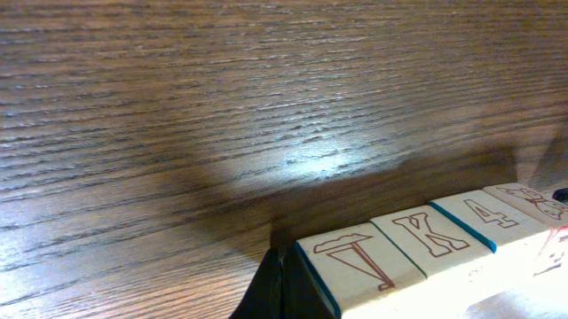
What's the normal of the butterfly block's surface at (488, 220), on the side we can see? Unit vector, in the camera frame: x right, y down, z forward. [0.04, -0.90, -0.44]
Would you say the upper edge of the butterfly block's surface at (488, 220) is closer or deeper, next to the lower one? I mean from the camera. Deeper.
